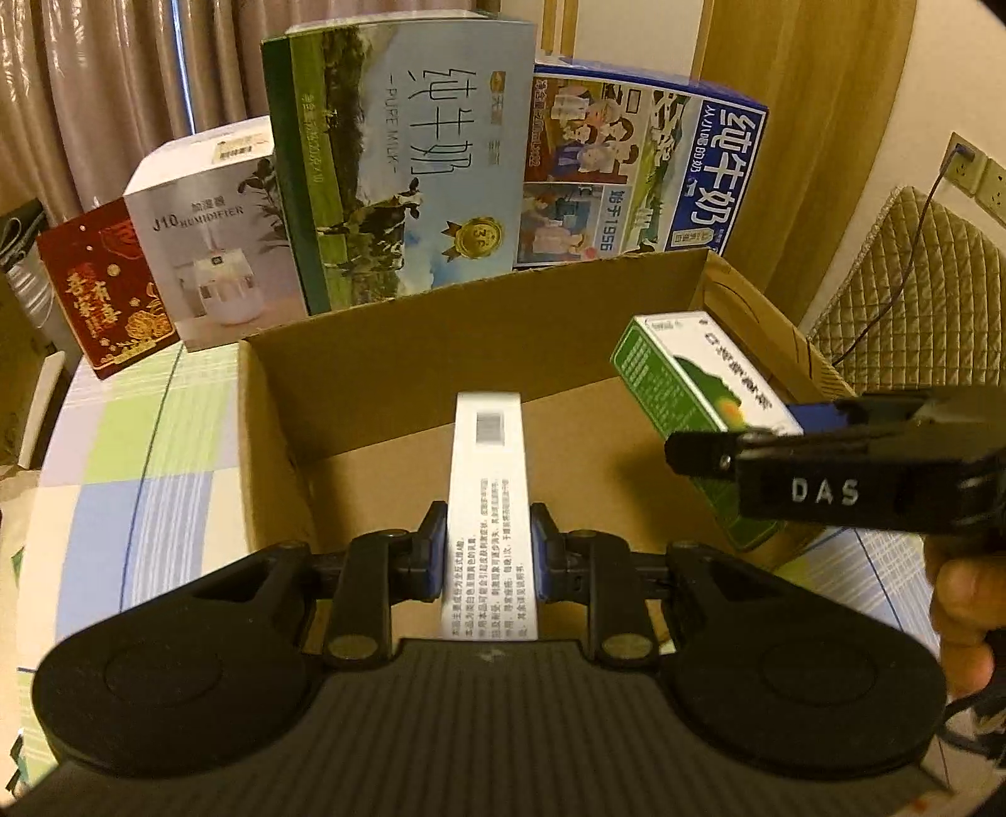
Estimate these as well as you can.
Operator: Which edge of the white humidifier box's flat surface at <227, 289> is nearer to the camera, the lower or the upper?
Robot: upper
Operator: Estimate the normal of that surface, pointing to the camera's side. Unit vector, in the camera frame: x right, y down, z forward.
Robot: [0.31, 0.76, -0.58]
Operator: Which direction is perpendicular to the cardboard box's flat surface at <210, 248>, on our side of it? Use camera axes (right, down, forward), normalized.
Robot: [0.30, 0.76, -0.58]
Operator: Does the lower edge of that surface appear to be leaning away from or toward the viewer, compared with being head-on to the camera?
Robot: away
